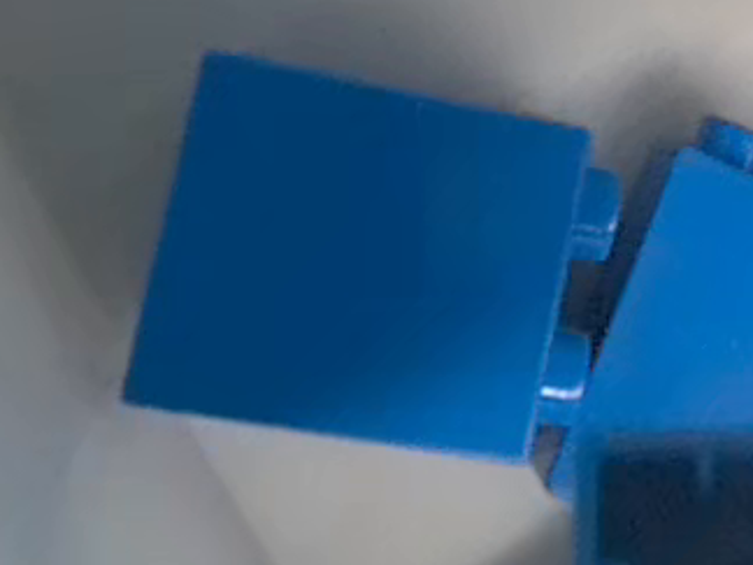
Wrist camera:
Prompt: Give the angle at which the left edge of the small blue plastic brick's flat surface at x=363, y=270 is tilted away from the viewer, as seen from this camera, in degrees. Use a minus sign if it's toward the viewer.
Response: 2

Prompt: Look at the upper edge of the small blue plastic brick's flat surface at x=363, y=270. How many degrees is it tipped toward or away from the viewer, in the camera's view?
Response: 5 deg toward the viewer.

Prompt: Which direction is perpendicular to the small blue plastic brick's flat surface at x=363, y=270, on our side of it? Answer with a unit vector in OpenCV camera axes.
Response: x=-0.02, y=0.10, z=-1.00

